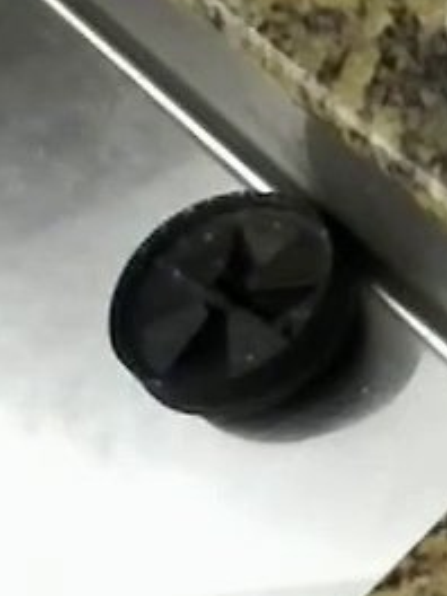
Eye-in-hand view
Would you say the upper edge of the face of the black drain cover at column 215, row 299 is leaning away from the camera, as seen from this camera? Yes.
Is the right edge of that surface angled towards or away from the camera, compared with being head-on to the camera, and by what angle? Towards the camera by 29°.
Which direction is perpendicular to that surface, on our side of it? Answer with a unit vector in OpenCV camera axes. (-0.42, -0.48, -0.77)
